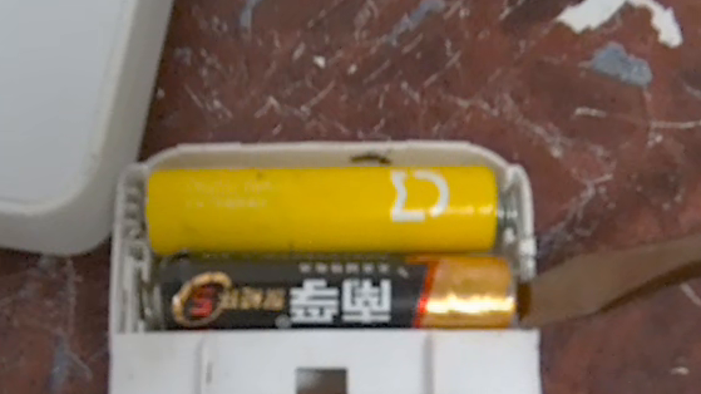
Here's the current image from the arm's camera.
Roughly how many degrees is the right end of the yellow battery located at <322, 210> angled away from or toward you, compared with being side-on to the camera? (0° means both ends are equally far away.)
2 deg toward.
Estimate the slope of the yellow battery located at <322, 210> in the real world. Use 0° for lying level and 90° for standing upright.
0 deg.
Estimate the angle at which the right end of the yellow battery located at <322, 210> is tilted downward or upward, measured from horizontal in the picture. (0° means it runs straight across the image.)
1 deg up.
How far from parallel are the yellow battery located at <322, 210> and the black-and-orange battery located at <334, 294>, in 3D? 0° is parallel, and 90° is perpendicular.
0 deg.
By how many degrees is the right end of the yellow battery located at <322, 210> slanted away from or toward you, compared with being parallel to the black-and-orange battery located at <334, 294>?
0 deg.
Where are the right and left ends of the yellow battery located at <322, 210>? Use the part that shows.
<498, 208> and <145, 213>
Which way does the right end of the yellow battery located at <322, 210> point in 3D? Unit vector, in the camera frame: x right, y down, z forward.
[1.00, -0.01, 0.00]
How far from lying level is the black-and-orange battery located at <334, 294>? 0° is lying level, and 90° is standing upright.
0 deg.
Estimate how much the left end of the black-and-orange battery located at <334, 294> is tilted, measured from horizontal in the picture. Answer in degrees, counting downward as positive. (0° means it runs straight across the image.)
1
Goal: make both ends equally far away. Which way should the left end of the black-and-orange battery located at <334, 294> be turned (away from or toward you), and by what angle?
Turn it 2 deg toward me.
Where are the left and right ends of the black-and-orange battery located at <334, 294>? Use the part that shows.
<152, 296> and <516, 291>
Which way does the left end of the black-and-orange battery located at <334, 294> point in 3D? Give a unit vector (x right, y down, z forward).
[-1.00, 0.01, 0.01]
